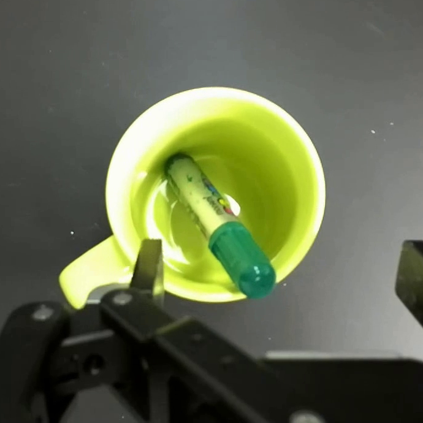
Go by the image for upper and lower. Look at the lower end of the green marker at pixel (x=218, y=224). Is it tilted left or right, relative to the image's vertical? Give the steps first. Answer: Ends: lower (x=265, y=296); upper (x=173, y=155)
Result: Right
